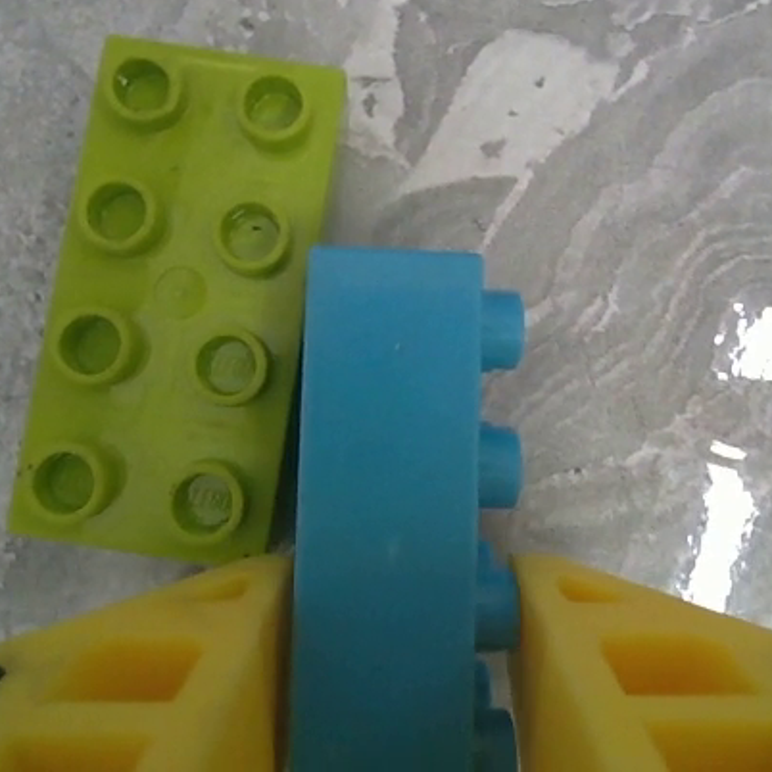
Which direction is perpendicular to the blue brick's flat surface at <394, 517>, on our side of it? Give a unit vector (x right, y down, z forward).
x=0.03, y=-0.01, z=-1.00
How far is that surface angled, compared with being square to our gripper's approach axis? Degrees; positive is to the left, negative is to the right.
-4
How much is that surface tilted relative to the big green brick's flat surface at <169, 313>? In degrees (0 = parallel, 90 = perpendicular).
2°.
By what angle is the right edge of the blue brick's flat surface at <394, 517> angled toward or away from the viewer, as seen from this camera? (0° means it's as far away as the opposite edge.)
Away by 2°.
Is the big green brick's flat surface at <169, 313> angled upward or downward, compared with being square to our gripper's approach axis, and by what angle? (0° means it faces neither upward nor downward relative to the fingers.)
Up by 30°.
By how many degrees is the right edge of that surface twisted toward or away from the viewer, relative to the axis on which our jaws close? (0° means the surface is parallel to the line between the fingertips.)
Away by 2°.
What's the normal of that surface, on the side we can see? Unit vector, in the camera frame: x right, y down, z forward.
x=0.01, y=0.01, z=-1.00
